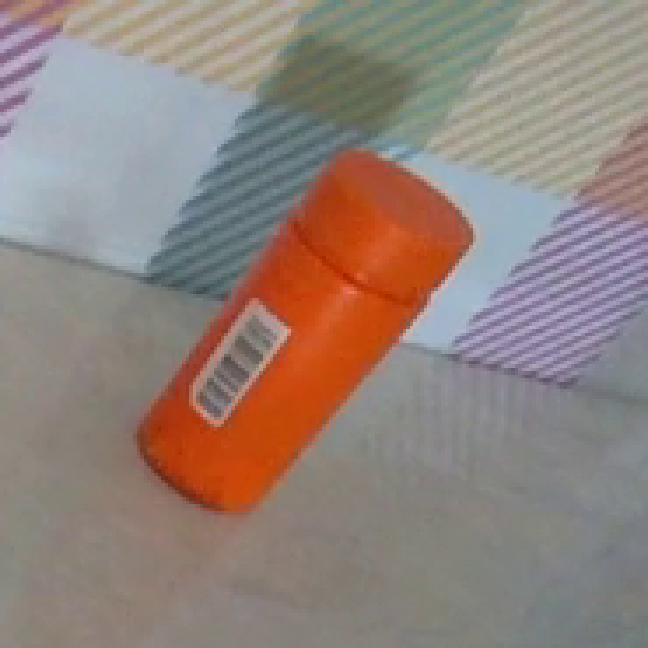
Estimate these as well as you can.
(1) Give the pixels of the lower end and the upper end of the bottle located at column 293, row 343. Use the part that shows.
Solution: column 182, row 492 and column 417, row 177
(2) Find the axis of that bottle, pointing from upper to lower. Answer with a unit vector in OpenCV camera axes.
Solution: x=-0.55, y=0.77, z=0.32
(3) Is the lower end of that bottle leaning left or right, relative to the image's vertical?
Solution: Left
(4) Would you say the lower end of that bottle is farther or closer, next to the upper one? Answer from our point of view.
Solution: Farther
